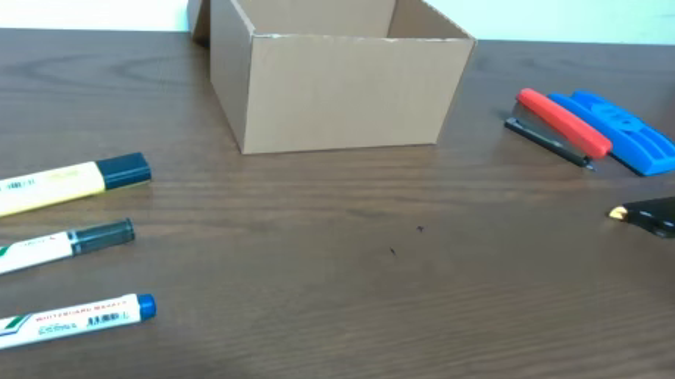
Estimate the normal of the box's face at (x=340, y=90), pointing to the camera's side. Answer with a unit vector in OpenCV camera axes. [0.36, 0.65, -0.67]
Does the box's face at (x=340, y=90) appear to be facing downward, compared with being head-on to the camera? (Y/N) Y
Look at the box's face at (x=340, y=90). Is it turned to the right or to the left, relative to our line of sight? right
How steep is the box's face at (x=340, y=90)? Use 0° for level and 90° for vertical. 87°
